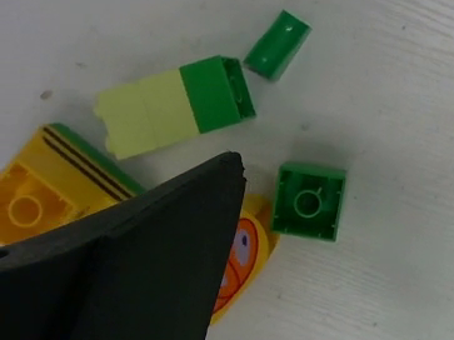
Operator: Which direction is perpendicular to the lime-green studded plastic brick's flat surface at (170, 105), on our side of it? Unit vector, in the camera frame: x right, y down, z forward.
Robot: (-0.26, 0.17, -0.95)
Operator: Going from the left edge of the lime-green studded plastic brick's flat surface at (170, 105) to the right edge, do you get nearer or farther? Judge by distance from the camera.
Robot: Nearer.
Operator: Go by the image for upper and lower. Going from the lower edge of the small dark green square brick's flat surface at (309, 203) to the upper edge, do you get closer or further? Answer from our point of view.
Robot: Closer.
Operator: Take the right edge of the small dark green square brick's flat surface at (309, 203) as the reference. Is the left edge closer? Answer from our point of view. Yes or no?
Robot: No.
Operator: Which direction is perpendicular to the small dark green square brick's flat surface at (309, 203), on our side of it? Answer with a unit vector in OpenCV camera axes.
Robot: (-0.32, 0.14, -0.94)
